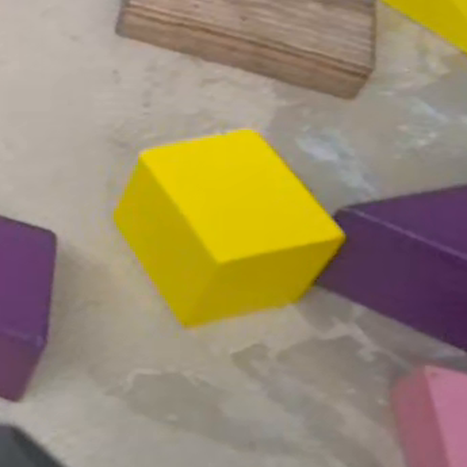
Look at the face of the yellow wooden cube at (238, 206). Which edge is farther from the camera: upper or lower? Upper.
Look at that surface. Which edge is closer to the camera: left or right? Left.
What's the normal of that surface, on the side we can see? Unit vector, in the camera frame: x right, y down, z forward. x=0.32, y=-0.53, z=-0.78
